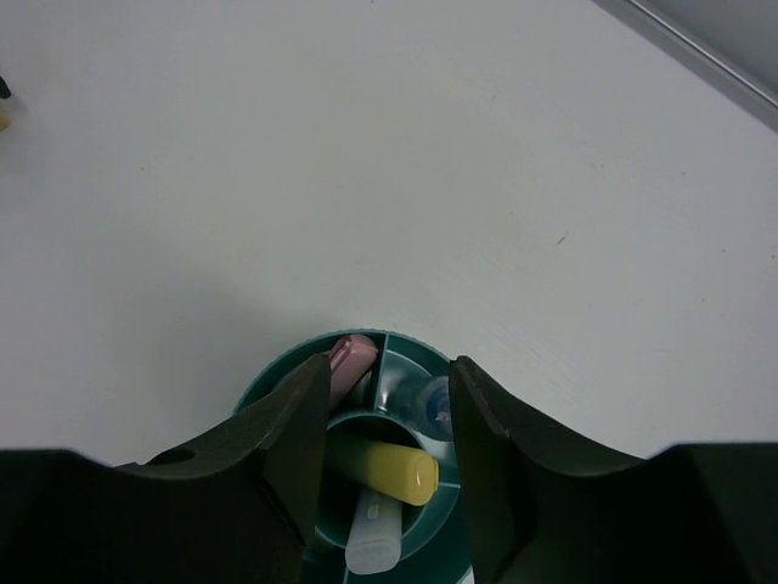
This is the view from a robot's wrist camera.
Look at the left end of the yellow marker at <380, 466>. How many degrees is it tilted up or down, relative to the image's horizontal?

up by 19 degrees

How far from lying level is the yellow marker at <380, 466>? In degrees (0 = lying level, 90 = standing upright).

56 degrees

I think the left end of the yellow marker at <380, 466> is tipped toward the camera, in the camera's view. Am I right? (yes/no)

no

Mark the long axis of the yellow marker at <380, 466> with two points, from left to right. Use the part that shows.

<324, 446> and <437, 486>

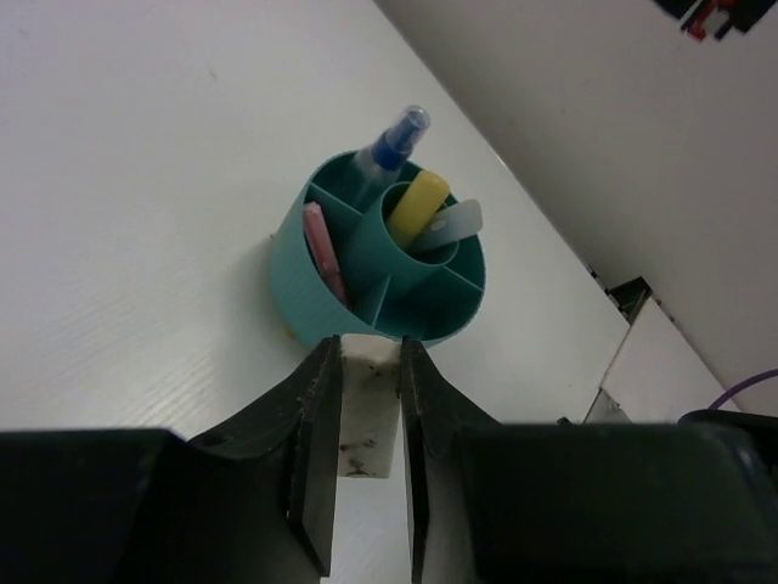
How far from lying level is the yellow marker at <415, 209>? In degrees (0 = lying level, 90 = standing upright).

64 degrees

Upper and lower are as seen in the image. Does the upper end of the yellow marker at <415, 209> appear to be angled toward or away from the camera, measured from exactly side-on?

toward the camera

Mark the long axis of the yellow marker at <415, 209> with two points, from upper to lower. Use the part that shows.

<439, 176> and <392, 242>

